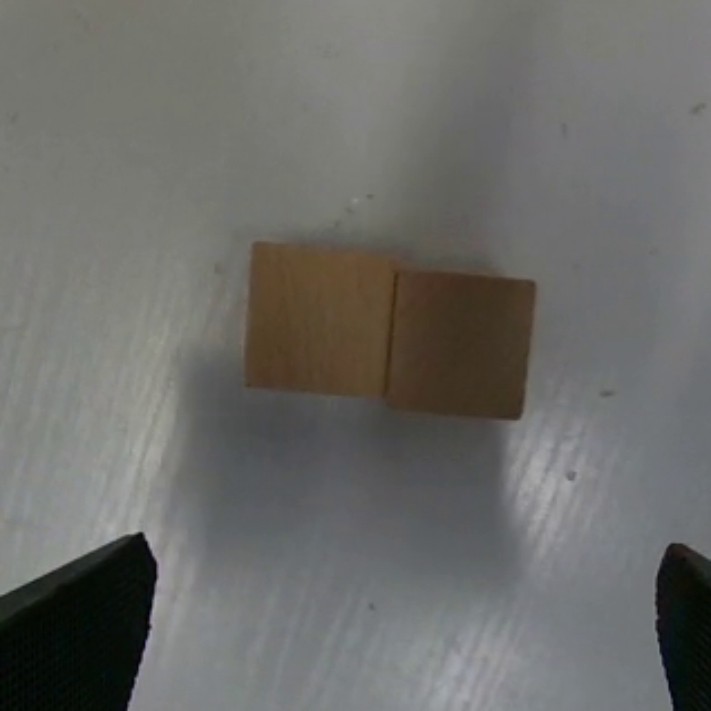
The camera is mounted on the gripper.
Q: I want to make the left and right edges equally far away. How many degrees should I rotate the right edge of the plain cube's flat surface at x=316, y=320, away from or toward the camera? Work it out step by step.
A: Normal (right, down, forward): (0.00, 0.03, -1.00)
Result: Turn it away from the camera by 2°.
